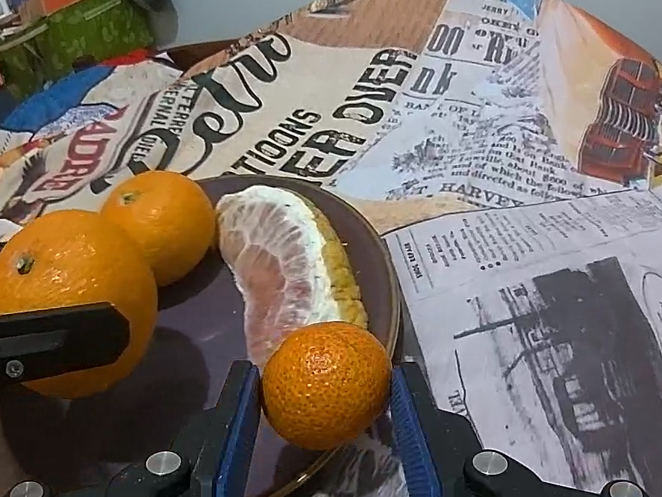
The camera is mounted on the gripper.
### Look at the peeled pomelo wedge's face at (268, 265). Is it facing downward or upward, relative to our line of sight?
Up.

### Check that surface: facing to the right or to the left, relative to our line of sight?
Left.

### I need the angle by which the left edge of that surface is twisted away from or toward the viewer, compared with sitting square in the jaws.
Away by 37 degrees.

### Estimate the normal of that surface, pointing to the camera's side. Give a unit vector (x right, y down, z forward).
(-0.58, -0.41, -0.71)

